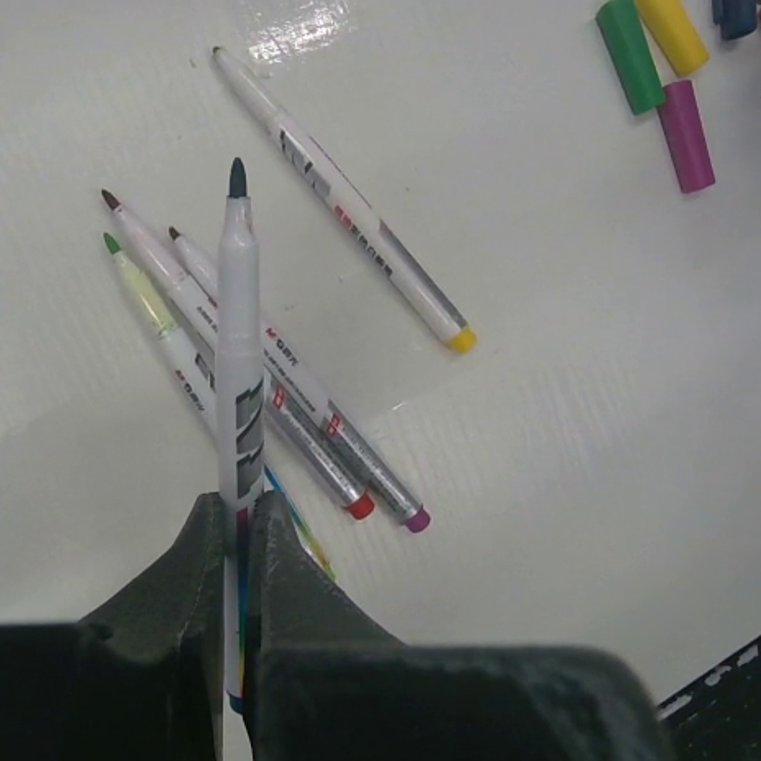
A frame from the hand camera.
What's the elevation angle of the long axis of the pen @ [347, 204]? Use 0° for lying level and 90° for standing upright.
2°
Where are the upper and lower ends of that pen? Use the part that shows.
[214, 47] and [468, 349]
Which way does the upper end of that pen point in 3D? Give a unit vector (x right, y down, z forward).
x=-0.63, y=-0.73, z=-0.26
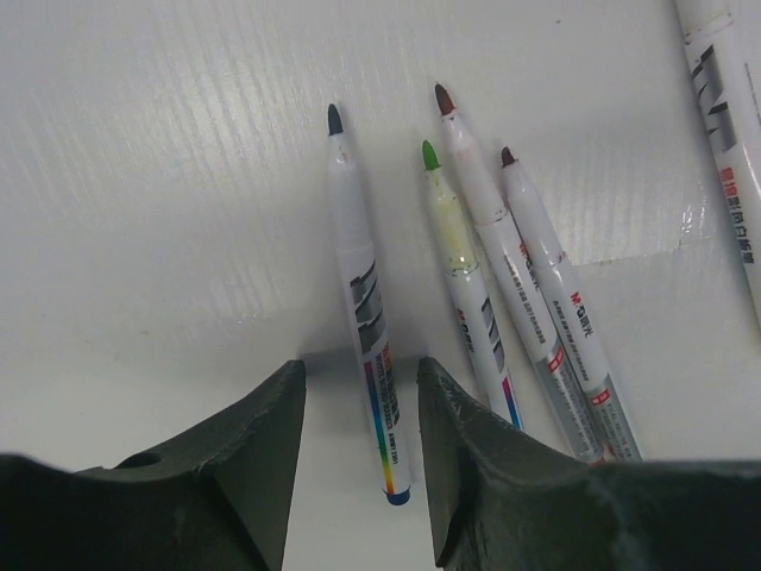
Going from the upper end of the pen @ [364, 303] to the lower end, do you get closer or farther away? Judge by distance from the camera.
farther away
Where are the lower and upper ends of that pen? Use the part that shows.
[401, 504] and [328, 105]
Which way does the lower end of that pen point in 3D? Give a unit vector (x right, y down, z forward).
x=0.16, y=0.93, z=0.33
